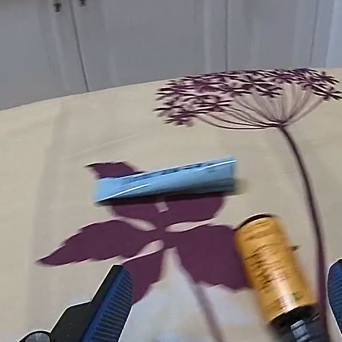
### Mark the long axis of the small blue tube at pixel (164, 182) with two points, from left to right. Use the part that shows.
(92, 191) and (237, 174)

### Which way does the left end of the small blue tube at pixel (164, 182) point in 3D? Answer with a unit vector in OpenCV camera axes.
(-0.97, 0.11, 0.21)

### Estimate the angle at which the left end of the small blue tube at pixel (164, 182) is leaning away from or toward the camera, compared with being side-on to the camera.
14 degrees away.

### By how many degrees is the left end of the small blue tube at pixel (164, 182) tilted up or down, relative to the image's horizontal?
6 degrees down.

